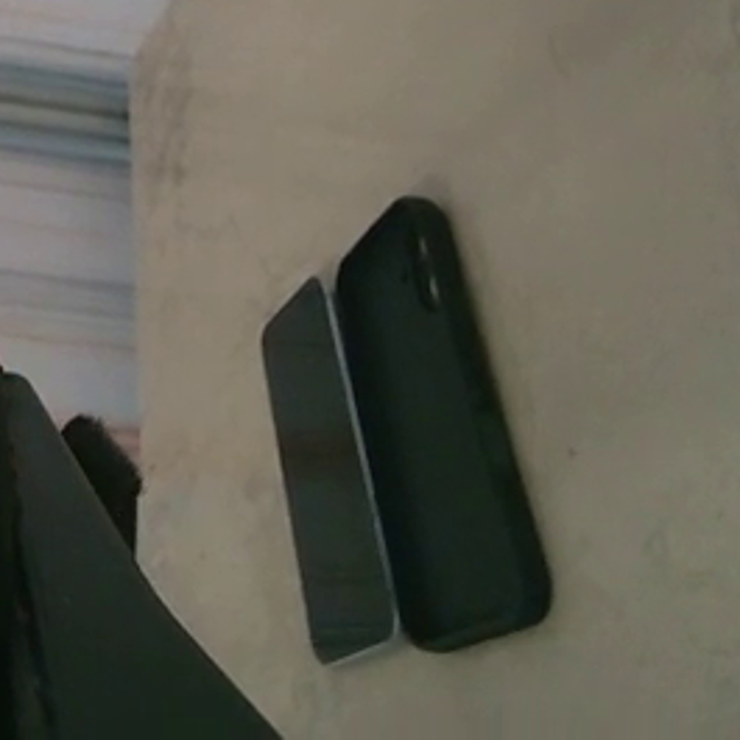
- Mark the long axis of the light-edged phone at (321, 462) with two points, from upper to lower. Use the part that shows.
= (287, 283) and (359, 662)
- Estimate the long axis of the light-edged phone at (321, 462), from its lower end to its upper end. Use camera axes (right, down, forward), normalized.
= [-0.16, -0.92, 0.36]
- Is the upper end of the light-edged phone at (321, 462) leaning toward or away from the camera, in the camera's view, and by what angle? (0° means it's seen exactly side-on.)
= Away by 18 degrees.
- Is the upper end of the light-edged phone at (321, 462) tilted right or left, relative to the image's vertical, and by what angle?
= Left by 11 degrees.
